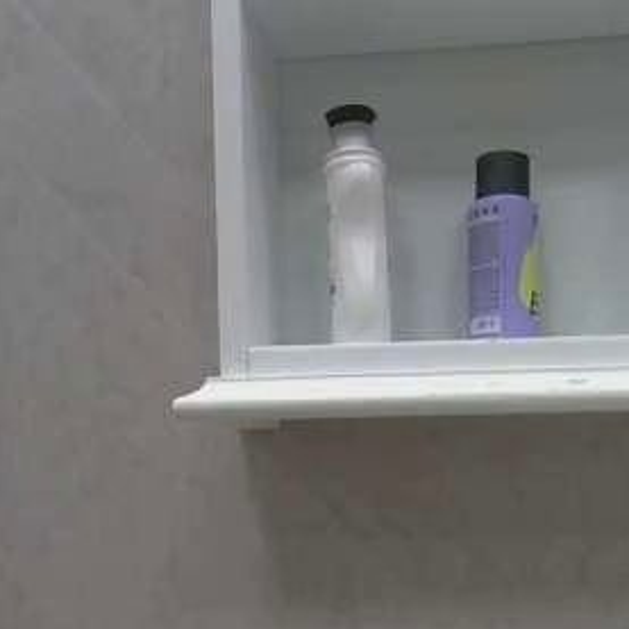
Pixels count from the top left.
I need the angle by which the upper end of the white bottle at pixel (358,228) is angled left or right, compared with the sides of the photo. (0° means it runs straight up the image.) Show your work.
Ends: upper (349,105); lower (366,342)
Result: 4 degrees left

